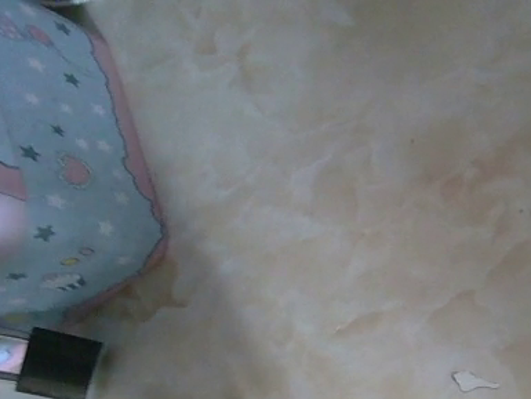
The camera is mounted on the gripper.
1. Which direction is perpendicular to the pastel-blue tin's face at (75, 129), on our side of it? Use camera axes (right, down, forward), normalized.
x=0.73, y=-0.50, z=-0.46
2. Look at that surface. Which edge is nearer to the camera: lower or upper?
lower
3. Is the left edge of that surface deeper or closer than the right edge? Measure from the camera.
closer
